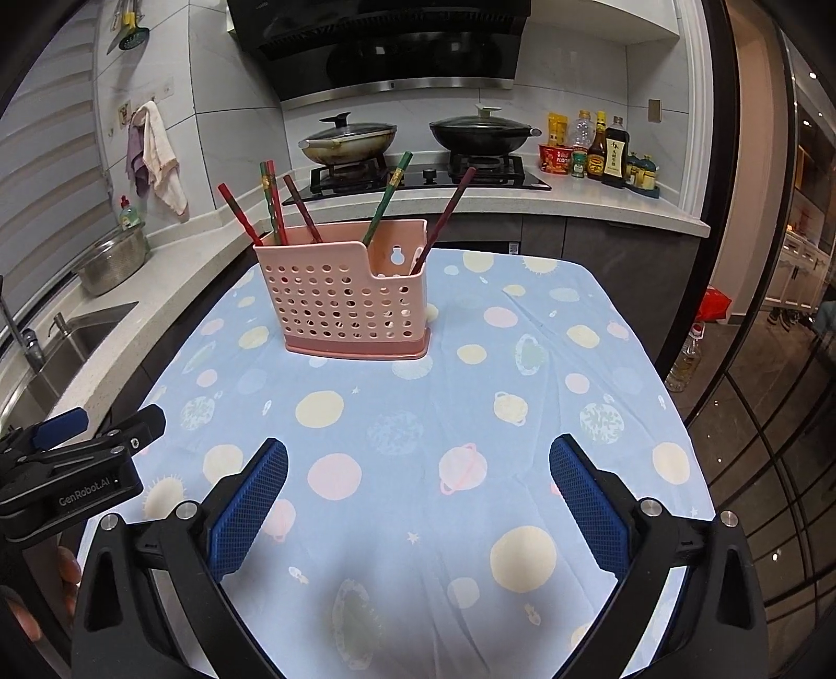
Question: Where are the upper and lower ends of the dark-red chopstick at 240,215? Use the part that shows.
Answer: 220,184 and 261,246

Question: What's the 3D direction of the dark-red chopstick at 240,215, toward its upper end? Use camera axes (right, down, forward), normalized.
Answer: x=-0.39, y=-0.70, z=-0.60

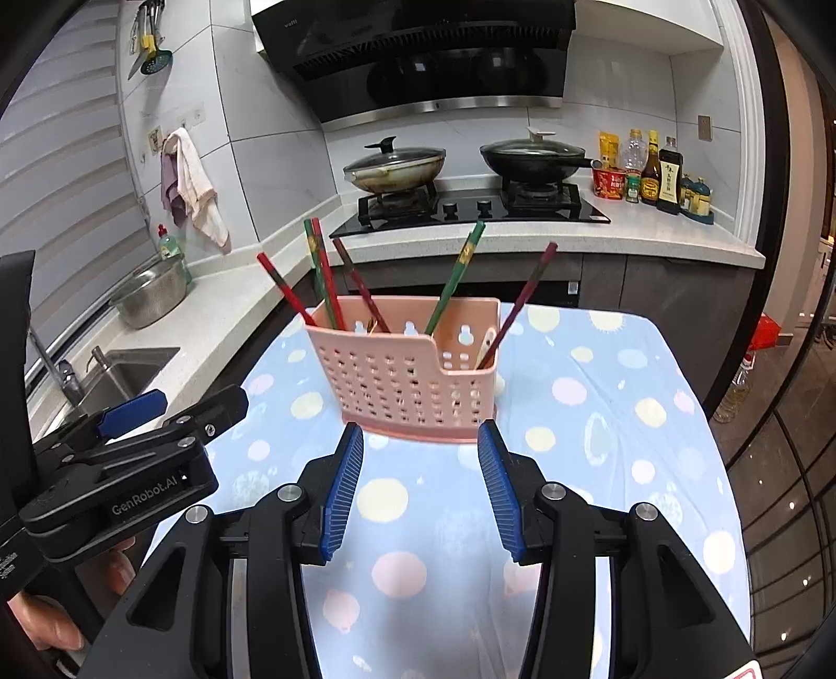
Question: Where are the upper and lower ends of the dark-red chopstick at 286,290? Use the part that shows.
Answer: 259,253 and 315,328

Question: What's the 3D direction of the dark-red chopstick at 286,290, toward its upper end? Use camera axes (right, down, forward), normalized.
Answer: x=-0.46, y=-0.73, z=-0.50

